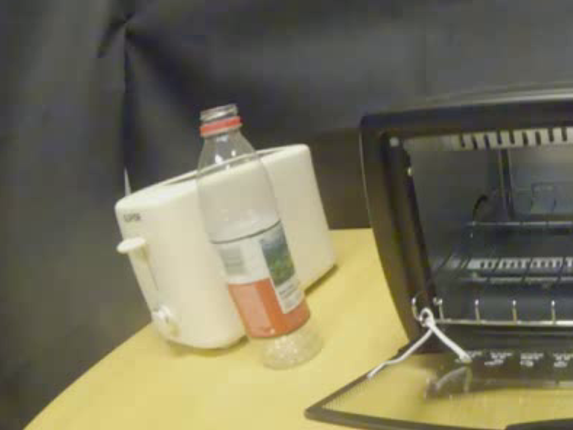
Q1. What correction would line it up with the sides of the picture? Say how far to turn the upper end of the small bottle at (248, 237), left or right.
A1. turn it 17 deg right

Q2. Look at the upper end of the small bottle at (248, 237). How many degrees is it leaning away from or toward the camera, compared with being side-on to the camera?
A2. 13 deg toward

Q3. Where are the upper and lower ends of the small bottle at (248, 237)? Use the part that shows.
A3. (219, 106) and (298, 364)

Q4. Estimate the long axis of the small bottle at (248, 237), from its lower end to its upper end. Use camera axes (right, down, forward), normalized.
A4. x=-0.25, y=-0.95, z=-0.18

